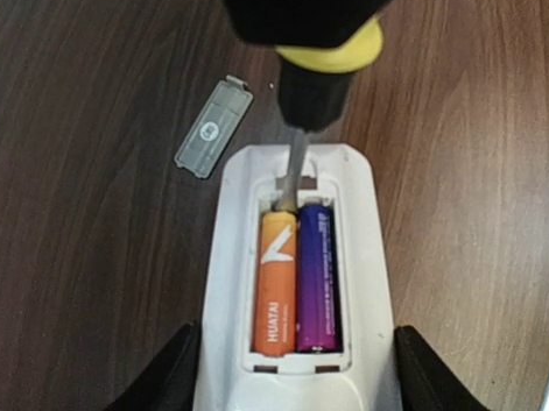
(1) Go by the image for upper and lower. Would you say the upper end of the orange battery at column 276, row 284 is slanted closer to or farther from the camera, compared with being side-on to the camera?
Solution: Farther from the camera.
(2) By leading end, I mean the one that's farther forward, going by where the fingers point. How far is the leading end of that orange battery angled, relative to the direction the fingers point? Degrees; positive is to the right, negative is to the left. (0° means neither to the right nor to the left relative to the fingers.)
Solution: 0
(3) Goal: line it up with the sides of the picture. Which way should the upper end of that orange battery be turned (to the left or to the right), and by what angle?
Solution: Turn it to the left by 2 degrees.
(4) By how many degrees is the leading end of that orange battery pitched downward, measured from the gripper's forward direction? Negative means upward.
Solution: -19
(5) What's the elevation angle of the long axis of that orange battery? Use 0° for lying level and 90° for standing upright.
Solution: 31 degrees.
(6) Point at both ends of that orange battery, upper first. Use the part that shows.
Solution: column 279, row 212 and column 274, row 356
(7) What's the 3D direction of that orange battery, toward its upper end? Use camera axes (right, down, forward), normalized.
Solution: (0.04, -0.79, 0.61)
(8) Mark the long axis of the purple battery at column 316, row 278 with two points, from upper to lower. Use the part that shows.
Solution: column 315, row 205 and column 317, row 352
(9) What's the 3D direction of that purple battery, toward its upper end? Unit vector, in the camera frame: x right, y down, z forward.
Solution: (0.05, -0.81, 0.59)
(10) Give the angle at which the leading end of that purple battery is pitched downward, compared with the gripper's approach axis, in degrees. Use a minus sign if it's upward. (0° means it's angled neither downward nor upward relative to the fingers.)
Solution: -21
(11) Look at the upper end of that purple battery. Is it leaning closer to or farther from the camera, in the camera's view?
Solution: Farther from the camera.
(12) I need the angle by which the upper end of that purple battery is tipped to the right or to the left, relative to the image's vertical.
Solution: To the left by 1 degree.
